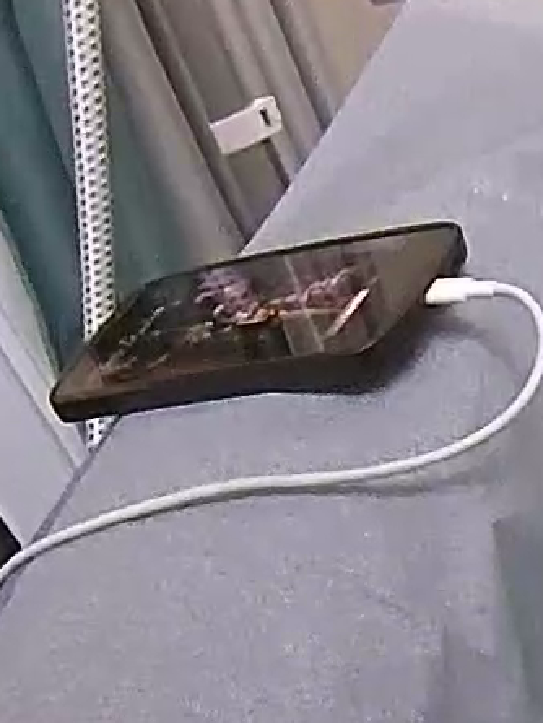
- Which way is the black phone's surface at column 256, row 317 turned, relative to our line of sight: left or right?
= left
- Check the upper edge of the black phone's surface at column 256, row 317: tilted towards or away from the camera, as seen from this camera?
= away
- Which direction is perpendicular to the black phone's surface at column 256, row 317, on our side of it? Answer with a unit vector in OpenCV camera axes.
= [-0.43, -0.78, -0.45]
